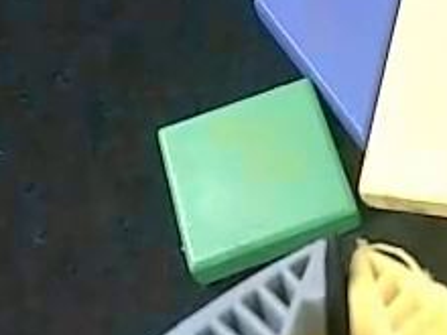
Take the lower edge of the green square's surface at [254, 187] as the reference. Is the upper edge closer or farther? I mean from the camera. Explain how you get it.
Normal (right, down, forward): x=-0.33, y=-0.43, z=-0.84
Result: Farther
